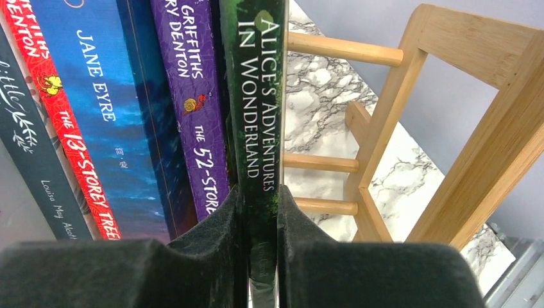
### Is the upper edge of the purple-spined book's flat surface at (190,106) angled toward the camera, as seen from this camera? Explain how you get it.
Normal (right, down, forward): (-0.10, 0.55, -0.83)
Result: Yes

